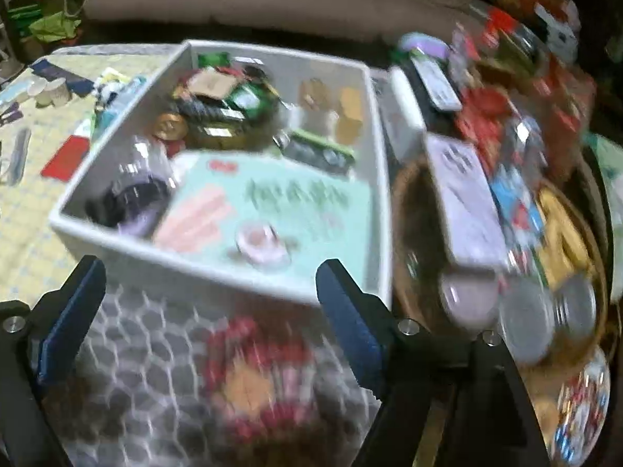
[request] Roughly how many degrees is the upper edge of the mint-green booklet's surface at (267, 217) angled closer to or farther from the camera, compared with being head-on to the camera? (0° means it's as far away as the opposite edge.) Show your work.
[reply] Normal (right, down, forward): (0.13, -0.56, -0.82)
Result: 37 deg farther
